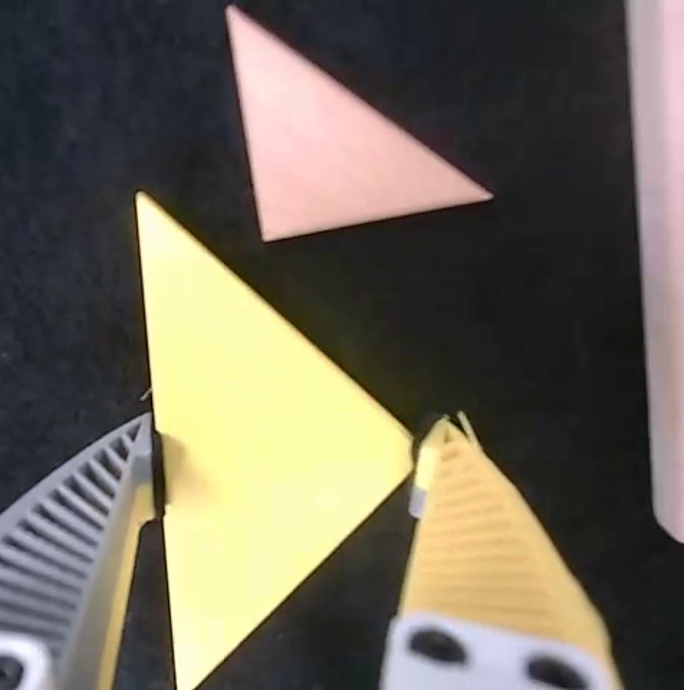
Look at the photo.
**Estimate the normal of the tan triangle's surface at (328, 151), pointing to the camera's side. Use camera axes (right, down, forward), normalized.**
(0.13, 0.29, -0.95)

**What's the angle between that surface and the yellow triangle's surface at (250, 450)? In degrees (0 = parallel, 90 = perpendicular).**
3°

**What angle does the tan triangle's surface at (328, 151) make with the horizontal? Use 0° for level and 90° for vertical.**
2°

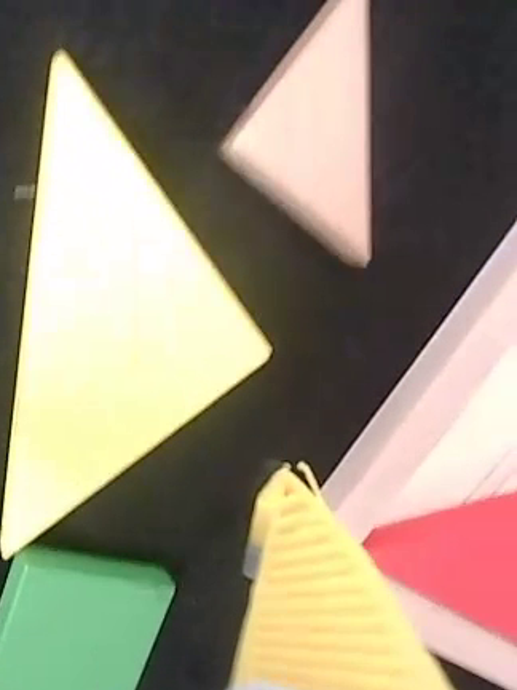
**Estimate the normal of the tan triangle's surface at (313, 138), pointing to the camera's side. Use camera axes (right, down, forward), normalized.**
(0.38, 0.29, -0.88)

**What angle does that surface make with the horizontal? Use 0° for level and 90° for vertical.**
1°

